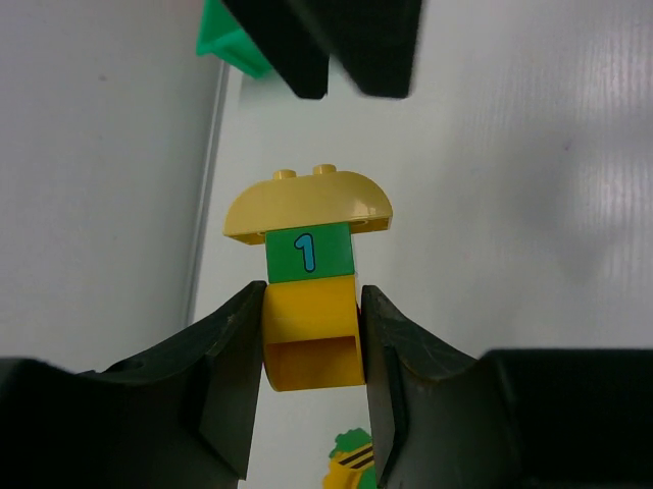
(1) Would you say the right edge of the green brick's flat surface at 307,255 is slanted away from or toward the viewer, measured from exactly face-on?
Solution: Toward.
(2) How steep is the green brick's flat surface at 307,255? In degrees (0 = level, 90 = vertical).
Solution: 31 degrees.
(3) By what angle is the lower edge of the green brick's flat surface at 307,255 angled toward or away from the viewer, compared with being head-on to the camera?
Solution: Toward by 2 degrees.
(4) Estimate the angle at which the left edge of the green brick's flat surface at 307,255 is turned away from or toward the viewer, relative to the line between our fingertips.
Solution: Away by 7 degrees.
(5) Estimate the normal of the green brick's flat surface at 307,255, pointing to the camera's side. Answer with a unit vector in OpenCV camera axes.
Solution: [-0.13, -0.06, -0.99]
